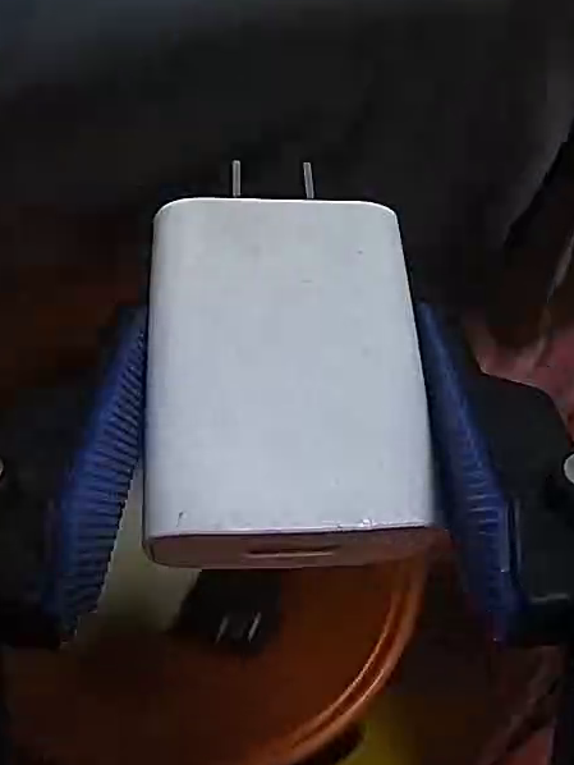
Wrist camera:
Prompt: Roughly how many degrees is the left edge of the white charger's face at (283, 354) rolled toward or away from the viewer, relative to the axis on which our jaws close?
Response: 7 degrees toward

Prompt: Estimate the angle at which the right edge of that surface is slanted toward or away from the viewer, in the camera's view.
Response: 8 degrees away

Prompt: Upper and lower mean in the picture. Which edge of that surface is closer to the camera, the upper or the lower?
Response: lower

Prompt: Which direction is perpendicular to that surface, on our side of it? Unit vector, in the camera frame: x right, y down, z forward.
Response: (0.14, -0.35, -0.93)

